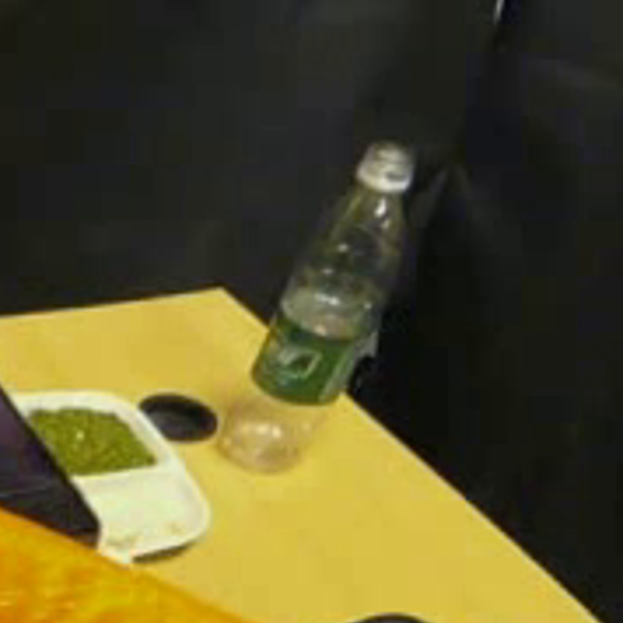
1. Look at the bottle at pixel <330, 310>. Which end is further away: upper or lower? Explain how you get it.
Ends: upper <398, 146>; lower <246, 469>
Axis, lower to upper (right, down, forward): [0.35, -0.87, -0.36]
Result: Lower
